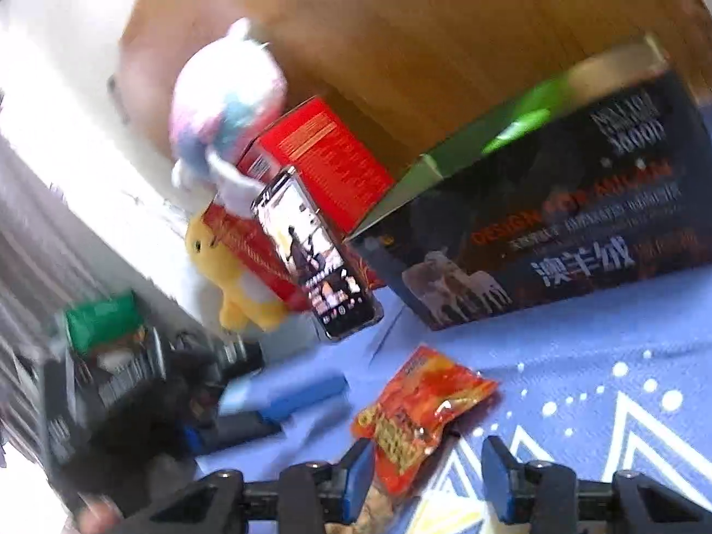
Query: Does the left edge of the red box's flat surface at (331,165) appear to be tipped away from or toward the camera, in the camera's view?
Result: toward
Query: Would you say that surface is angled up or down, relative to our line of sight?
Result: up
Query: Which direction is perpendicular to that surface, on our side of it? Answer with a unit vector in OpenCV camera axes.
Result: x=0.55, y=-0.28, z=-0.78
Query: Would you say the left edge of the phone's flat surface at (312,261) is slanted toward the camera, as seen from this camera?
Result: no
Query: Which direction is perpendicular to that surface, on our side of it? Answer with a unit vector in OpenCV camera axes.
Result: x=-0.58, y=0.32, z=-0.75
